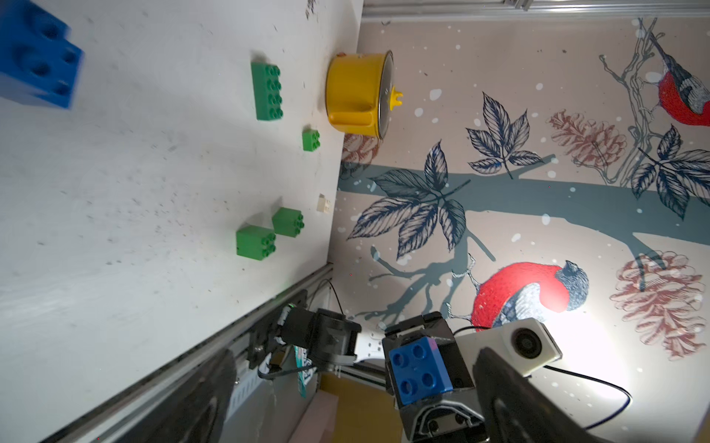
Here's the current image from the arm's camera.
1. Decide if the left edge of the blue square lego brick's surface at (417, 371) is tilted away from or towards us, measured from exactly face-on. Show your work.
Normal (right, down, forward): (-0.39, -0.48, -0.79)
Result: Away
